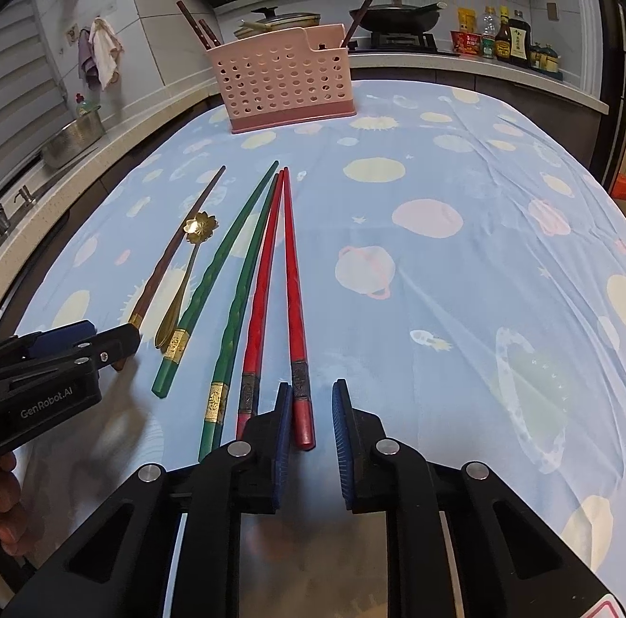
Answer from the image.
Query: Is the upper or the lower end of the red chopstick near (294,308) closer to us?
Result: the lower end
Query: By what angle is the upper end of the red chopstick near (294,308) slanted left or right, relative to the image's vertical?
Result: 4 deg left
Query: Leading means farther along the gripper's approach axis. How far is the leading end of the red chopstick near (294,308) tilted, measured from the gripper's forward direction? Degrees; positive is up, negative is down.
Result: 39
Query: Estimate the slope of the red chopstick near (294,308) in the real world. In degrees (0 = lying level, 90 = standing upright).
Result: 0 deg
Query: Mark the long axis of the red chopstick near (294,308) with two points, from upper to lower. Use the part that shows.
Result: (286,167) and (306,450)
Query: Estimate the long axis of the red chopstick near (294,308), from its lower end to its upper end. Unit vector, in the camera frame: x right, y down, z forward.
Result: [-0.09, -0.79, 0.61]
